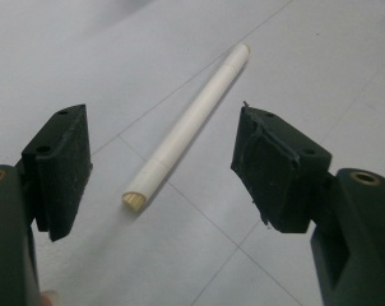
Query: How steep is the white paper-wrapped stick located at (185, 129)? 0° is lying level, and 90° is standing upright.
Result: 1 degree
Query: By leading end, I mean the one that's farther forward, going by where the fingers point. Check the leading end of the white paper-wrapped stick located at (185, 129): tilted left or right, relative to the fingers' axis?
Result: right
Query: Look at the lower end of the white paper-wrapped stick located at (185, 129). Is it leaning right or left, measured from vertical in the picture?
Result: left
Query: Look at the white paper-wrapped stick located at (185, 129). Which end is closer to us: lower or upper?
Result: lower
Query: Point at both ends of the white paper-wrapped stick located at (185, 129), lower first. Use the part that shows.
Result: (129, 206) and (246, 45)
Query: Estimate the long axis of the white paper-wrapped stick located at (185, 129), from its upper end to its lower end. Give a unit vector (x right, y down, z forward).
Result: (-0.47, 0.71, -0.52)
